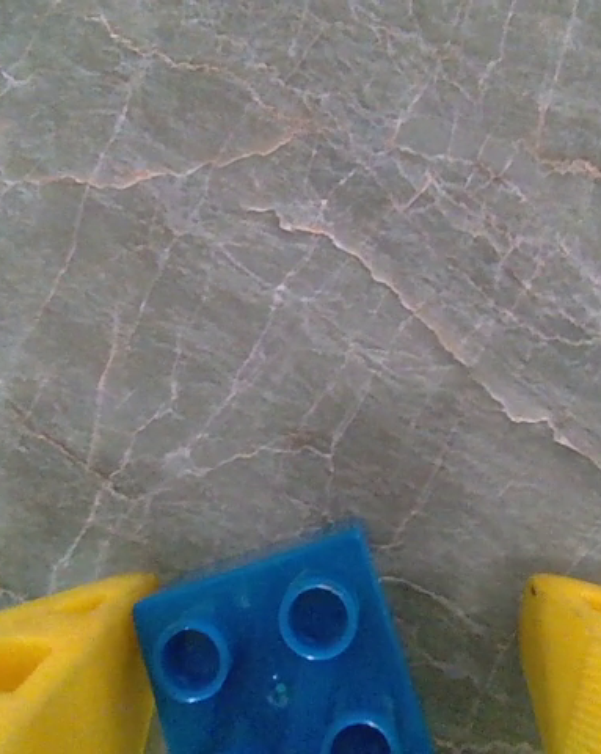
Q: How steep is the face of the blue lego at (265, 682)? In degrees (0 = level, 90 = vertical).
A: 6°
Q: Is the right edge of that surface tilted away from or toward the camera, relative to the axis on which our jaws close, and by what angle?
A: 8° toward the camera
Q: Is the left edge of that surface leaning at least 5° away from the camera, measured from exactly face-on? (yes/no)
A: yes
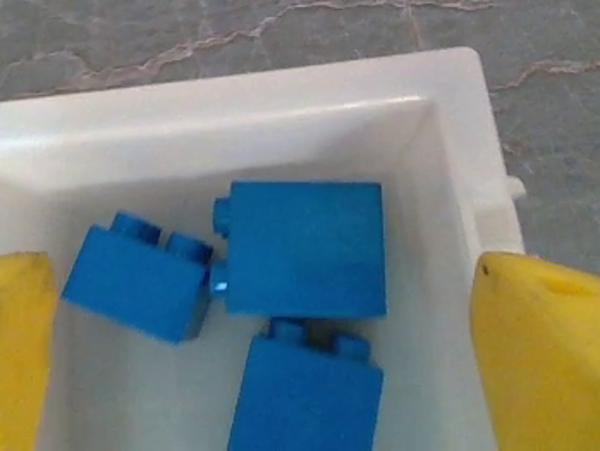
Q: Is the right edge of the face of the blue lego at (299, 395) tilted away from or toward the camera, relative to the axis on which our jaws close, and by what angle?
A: 5° toward the camera
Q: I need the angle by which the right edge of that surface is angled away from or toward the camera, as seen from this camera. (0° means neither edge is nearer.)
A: 2° toward the camera
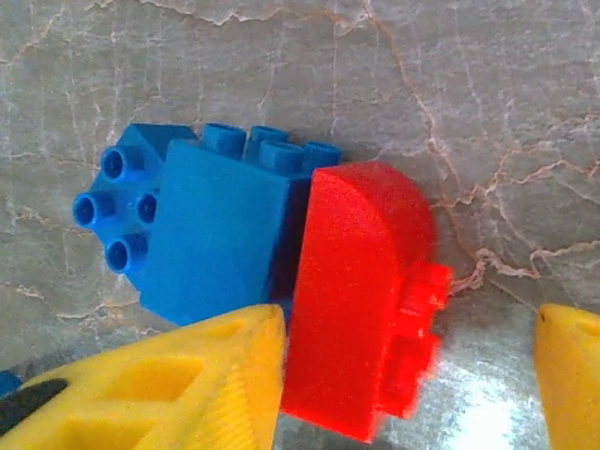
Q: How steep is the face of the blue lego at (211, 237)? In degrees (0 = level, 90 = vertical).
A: 0°
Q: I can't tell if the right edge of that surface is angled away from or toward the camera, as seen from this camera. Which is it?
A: toward the camera
